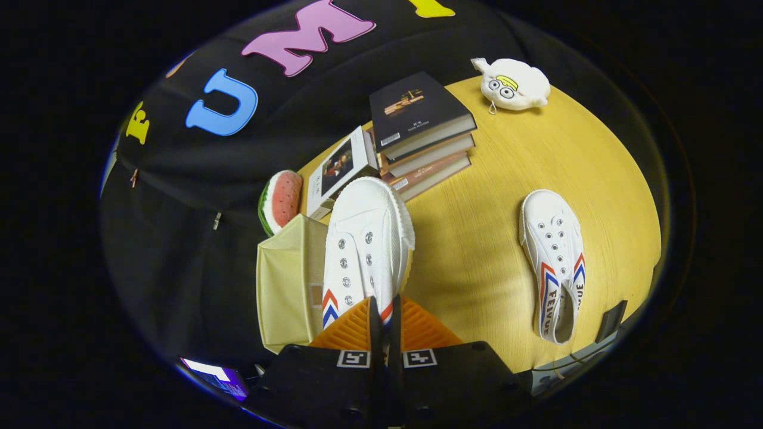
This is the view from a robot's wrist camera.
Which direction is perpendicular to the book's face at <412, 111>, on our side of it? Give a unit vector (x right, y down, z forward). x=-0.56, y=-0.33, z=-0.76
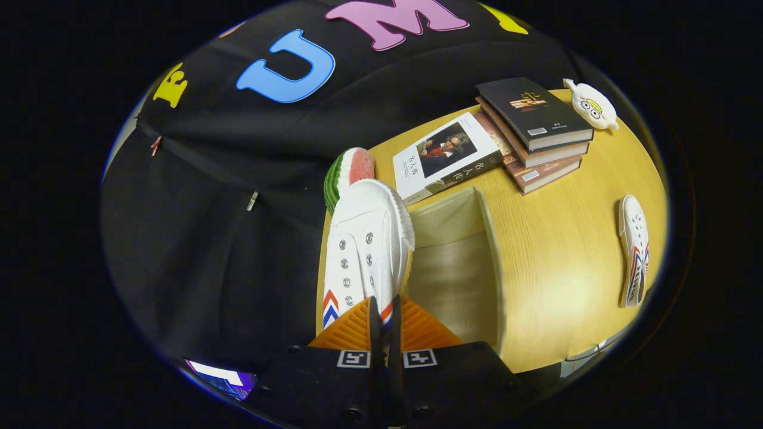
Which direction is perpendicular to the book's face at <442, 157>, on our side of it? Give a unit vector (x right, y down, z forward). x=-0.73, y=-0.31, z=-0.60
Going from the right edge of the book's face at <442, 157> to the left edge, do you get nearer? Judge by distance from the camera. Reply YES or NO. NO
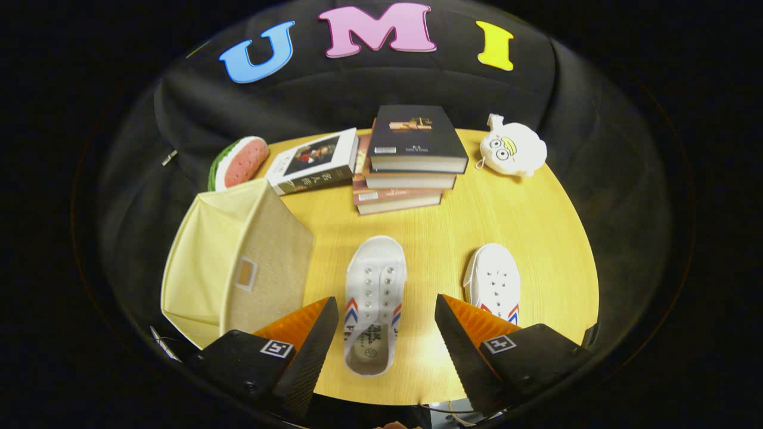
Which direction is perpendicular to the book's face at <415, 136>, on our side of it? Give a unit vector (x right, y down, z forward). x=-0.09, y=-0.56, z=-0.82
